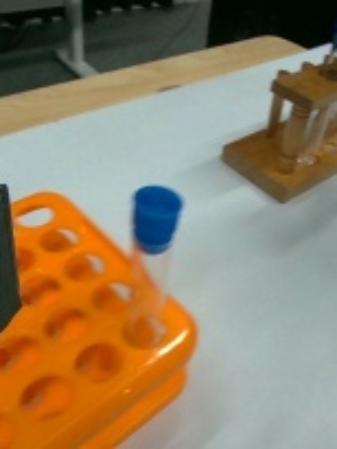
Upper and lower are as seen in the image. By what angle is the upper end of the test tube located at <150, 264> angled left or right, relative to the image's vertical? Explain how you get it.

Ends: upper <157, 185>; lower <144, 347>
Result: 5° right.

